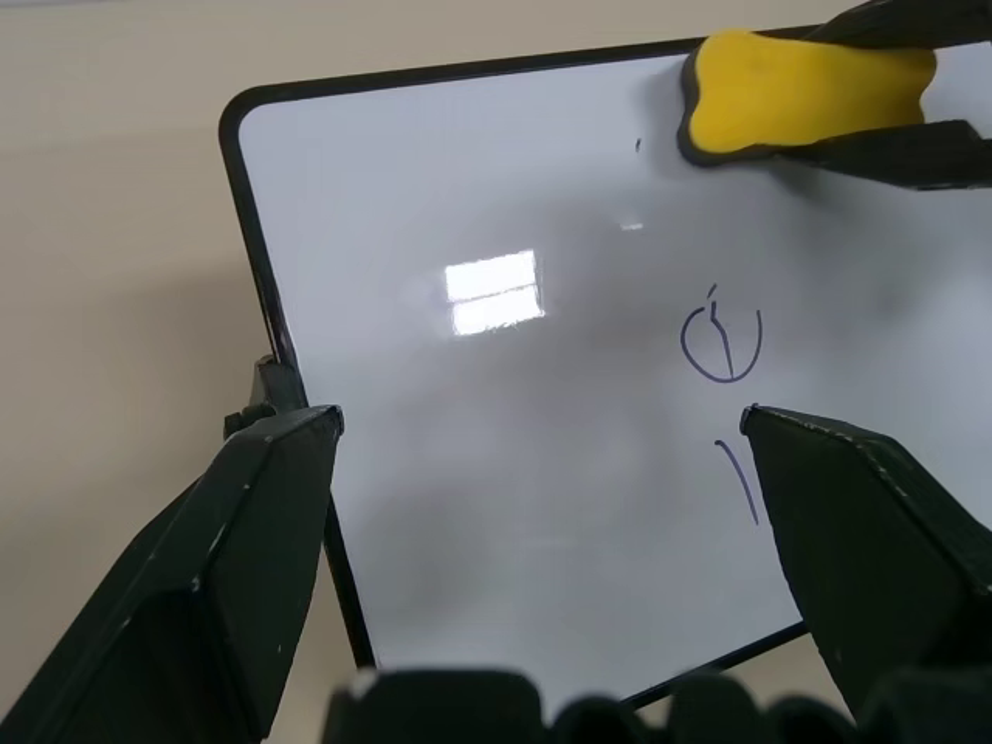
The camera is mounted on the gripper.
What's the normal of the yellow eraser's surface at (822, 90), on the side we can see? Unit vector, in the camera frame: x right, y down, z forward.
[0.08, 0.18, -0.98]
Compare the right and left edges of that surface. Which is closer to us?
The left edge
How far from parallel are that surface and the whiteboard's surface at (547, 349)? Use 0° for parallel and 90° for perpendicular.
17 deg
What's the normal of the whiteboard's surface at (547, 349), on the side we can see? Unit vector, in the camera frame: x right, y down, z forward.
[0.30, -0.02, -0.96]
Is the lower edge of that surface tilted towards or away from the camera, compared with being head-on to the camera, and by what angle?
3 deg towards the camera
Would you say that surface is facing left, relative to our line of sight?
No
